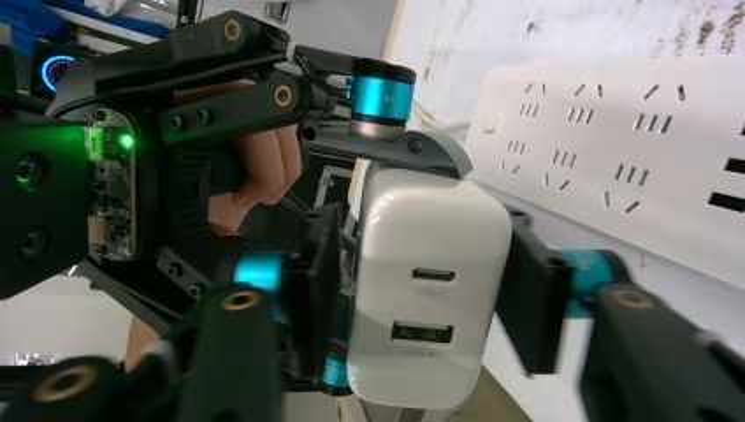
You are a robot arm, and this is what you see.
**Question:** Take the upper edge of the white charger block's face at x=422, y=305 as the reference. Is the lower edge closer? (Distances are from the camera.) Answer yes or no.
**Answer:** no

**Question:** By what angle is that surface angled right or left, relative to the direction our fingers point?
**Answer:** 2 degrees left

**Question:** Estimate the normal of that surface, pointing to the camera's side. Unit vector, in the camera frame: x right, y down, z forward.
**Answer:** (-0.03, 0.27, -0.96)

